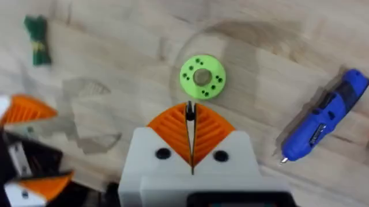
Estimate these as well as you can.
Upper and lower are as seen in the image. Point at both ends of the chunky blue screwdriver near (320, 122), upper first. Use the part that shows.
(365, 74) and (280, 163)
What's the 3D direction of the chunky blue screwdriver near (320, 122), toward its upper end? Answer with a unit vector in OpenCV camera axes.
(0.59, -0.78, -0.22)
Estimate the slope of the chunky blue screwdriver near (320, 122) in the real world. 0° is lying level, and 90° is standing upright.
2°
